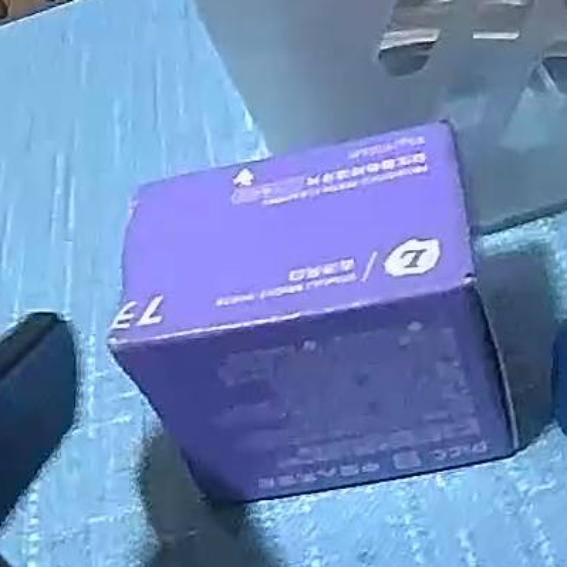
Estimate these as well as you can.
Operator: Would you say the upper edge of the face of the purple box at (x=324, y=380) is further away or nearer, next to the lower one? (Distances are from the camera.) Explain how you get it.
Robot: Normal (right, down, forward): [-0.03, 0.69, -0.72]
Result: Nearer.
